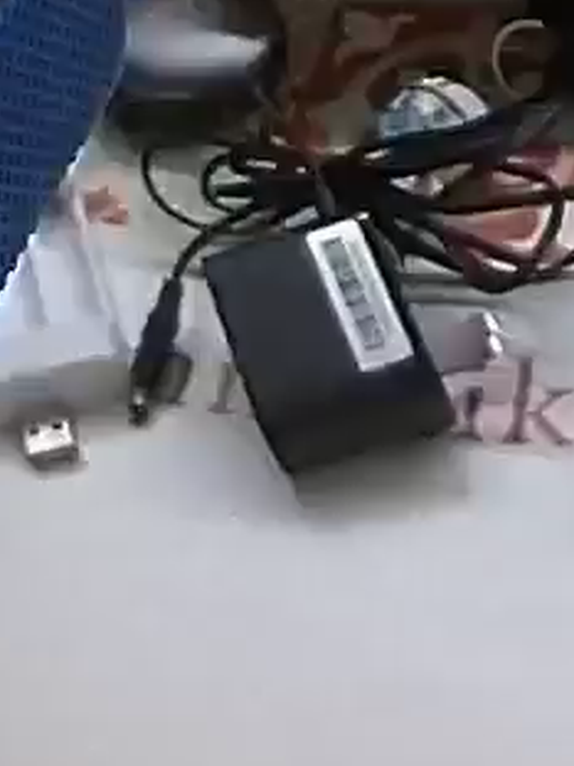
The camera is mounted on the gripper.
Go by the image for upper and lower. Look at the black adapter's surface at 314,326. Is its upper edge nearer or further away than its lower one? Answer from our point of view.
Further away.
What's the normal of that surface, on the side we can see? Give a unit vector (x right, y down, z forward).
[-0.22, -0.35, -0.91]
